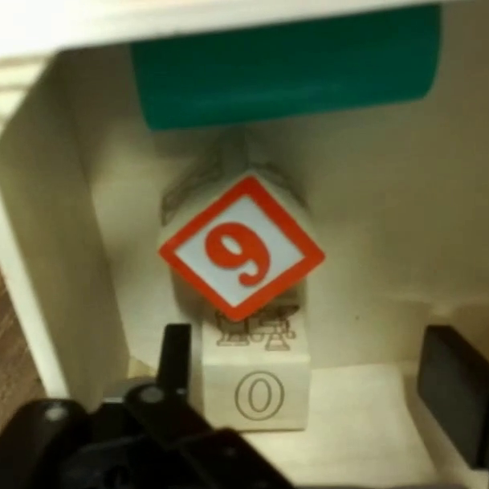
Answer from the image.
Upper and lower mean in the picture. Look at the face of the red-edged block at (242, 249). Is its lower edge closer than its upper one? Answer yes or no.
no
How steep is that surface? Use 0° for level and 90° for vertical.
2 degrees
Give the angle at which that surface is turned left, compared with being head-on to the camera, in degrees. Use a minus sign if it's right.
-3
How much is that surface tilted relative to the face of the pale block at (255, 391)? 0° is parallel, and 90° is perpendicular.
1 degree
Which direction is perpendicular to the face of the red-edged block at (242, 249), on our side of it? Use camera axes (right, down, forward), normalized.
[0.05, 0.49, -0.87]
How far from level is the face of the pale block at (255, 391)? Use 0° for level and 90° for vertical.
1 degree
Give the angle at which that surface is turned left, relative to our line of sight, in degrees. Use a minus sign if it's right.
-5
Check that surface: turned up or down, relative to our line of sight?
down
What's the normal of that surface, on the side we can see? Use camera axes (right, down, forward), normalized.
[0.06, 0.50, -0.86]
